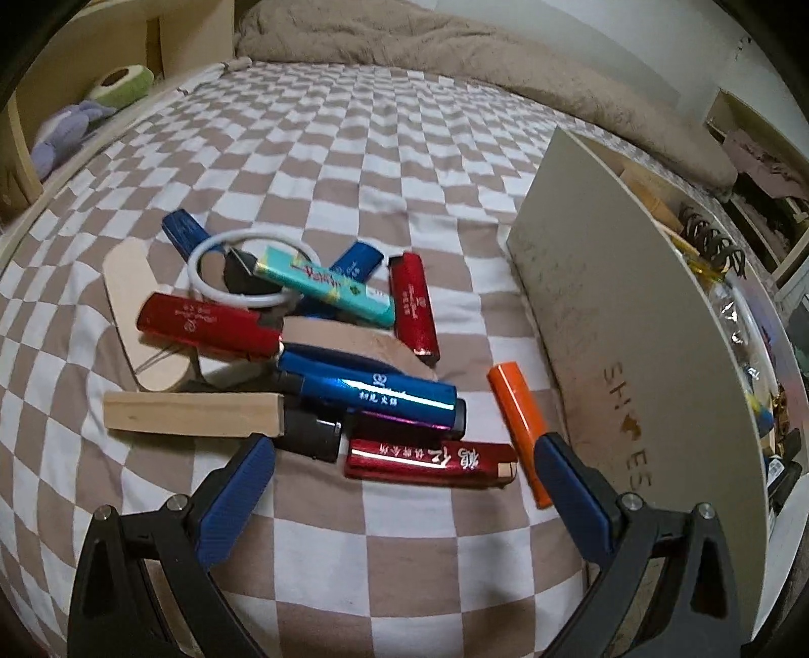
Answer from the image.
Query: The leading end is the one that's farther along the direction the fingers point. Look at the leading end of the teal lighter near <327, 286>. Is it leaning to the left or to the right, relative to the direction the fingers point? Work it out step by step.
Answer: Ends: right <396, 317>; left <258, 257>
Axis, left to right (right, down, forward): (0.83, 0.36, 0.43)
Fingers: (-0.02, -0.21, 0.98)
Result: Right
